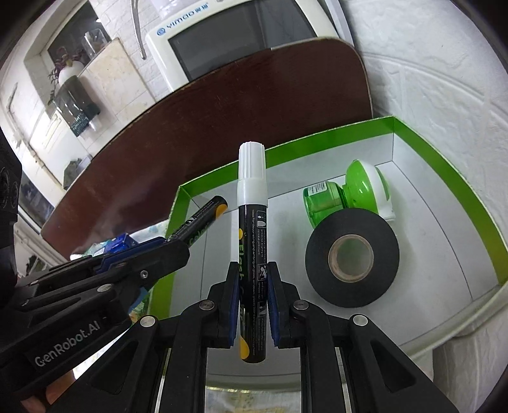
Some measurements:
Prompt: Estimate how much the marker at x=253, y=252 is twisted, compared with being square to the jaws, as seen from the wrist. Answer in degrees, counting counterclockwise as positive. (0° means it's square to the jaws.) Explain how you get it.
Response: Ends: upper x=252, y=142; lower x=253, y=362
Axis, lower to upper (right, down, forward): [0.00, -0.98, 0.19]
Fingers: [-0.01, -0.20, 0.98]
Result: 0

